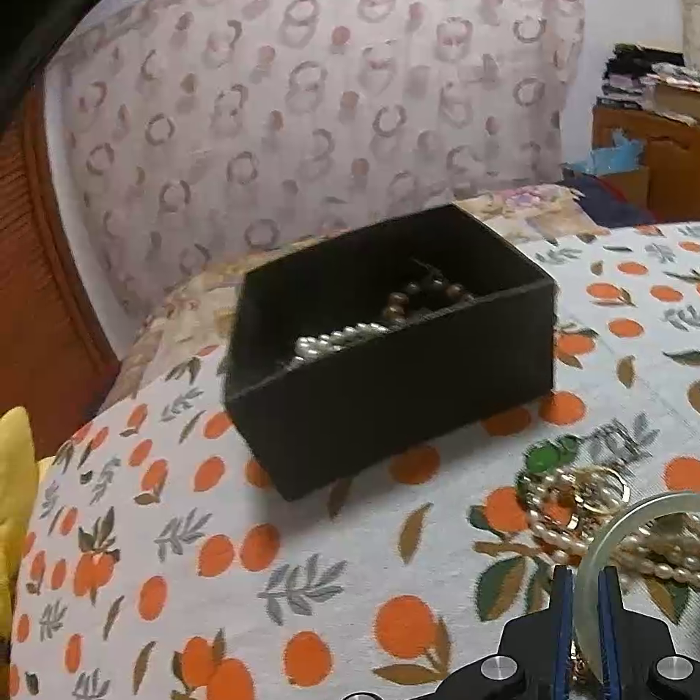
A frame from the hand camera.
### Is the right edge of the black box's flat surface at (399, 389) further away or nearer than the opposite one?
Further away

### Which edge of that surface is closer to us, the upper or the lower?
Upper

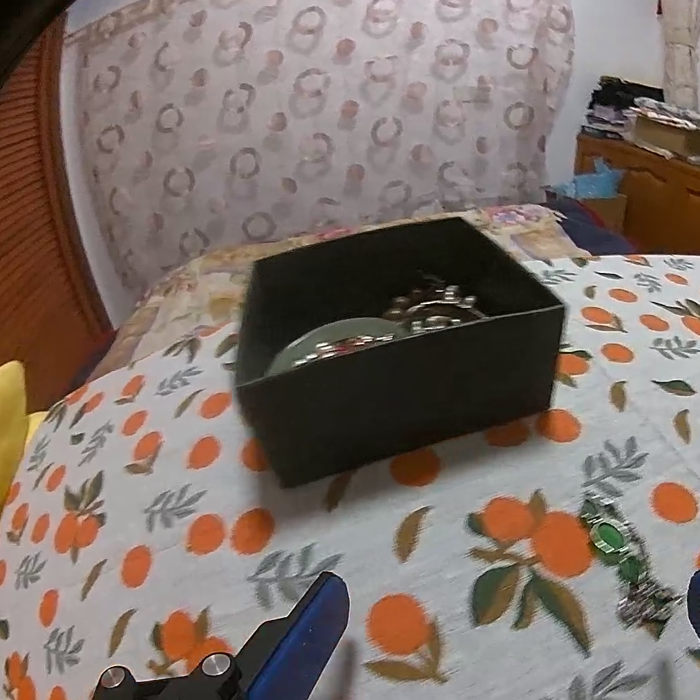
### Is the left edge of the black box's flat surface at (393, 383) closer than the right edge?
Yes

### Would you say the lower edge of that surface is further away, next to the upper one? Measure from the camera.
Yes

